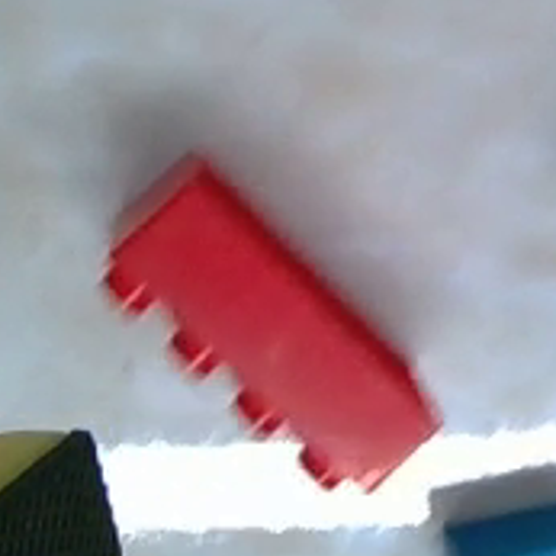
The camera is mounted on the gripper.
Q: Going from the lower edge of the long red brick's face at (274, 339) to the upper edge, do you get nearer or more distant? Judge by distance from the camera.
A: nearer
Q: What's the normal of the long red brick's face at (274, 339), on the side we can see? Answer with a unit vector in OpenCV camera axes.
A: [0.07, 0.25, -0.96]
